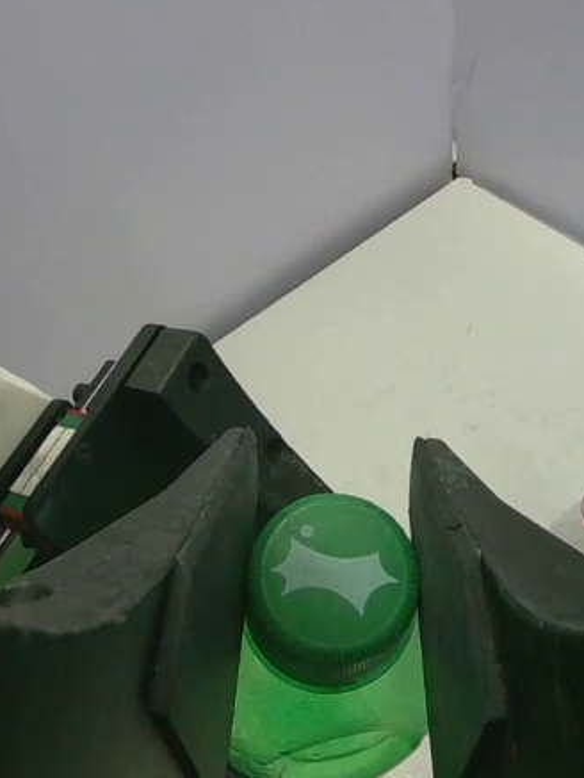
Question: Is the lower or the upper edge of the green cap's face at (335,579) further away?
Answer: Upper.

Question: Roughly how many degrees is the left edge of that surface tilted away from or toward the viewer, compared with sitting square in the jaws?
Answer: Toward by 3 degrees.

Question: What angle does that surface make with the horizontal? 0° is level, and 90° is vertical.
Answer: 10 degrees.

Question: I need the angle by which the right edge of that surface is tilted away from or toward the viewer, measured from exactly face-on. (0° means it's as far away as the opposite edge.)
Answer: Away by 2 degrees.

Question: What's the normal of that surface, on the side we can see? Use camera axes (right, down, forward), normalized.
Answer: [-0.01, -0.53, -0.85]

